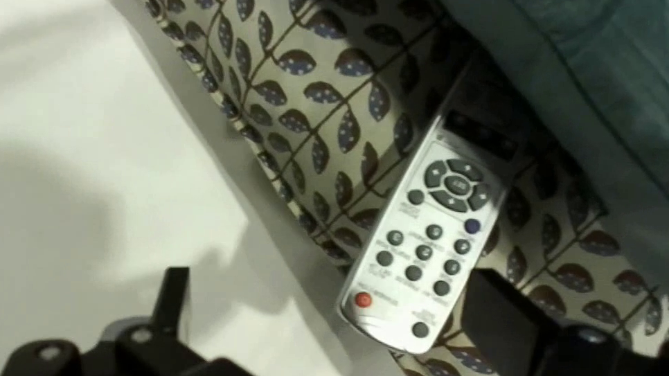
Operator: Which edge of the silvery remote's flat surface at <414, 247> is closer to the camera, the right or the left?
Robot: left
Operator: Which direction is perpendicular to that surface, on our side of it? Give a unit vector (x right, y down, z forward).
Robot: x=0.16, y=-0.18, z=-0.97
